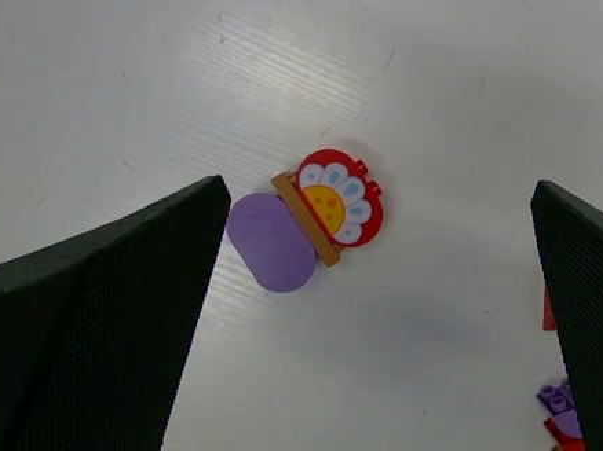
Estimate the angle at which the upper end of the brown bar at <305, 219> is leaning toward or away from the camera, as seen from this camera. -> Toward by 4 degrees.
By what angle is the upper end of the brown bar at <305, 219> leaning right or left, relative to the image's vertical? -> Left by 33 degrees.
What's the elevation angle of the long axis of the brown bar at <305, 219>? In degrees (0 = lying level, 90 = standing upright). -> 0 degrees.
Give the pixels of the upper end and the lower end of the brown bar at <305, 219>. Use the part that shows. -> <277, 175> and <334, 264>
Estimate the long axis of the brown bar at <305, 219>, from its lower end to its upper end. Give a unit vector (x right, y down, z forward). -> [-0.55, -0.83, -0.07]
